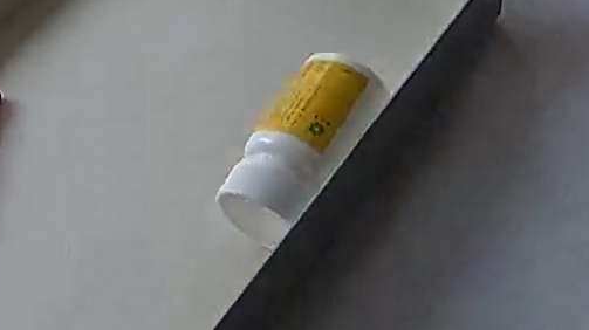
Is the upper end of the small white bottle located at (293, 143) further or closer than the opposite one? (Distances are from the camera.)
Further.
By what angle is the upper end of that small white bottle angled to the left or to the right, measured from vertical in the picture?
Right by 29 deg.
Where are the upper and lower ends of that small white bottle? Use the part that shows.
(343, 54) and (242, 233)
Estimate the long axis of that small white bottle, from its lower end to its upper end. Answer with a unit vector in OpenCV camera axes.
x=0.44, y=-0.80, z=0.40
